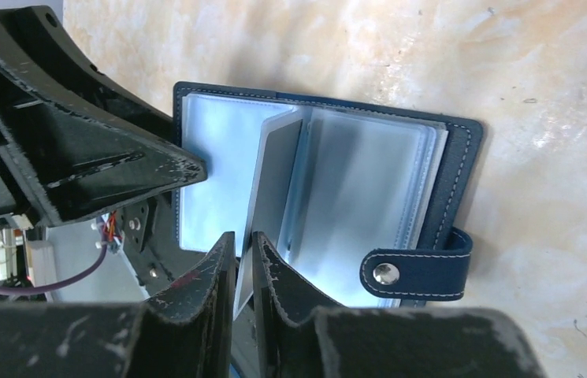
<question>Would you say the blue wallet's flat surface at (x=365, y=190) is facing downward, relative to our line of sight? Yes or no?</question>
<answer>yes</answer>
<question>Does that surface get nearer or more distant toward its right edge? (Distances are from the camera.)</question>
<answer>nearer</answer>
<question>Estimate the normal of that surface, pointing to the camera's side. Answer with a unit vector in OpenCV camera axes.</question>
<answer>x=-0.61, y=0.18, z=-0.77</answer>
